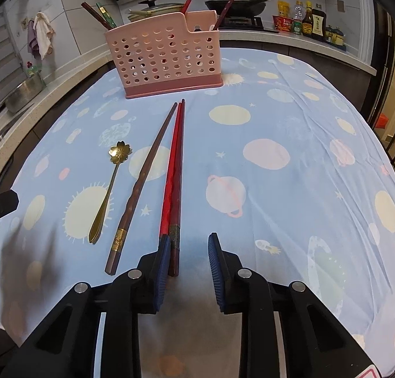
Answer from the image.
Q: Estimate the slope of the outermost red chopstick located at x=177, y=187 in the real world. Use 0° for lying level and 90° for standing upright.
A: 0 degrees.
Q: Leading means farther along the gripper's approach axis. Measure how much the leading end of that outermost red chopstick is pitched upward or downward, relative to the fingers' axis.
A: Upward by 42 degrees.
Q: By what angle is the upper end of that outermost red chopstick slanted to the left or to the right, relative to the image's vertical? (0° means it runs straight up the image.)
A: To the right by 3 degrees.
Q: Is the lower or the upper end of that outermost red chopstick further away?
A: The upper end.
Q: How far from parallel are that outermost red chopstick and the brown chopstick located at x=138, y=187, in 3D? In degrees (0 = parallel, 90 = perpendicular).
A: 10 degrees.
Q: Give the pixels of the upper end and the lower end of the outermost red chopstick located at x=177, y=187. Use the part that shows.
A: x=183, y=98 and x=173, y=276
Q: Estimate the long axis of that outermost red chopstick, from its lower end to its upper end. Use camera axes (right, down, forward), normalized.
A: x=-0.02, y=-0.82, z=0.57
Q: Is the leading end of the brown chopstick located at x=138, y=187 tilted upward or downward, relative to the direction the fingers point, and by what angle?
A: Upward by 43 degrees.
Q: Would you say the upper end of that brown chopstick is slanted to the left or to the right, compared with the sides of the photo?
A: To the right.
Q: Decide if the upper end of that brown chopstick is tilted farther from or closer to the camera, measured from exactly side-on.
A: Farther from the camera.
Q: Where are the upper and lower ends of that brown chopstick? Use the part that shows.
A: x=176, y=102 and x=109, y=274
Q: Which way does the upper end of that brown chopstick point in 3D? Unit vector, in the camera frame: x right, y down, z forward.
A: x=0.15, y=-0.81, z=0.56
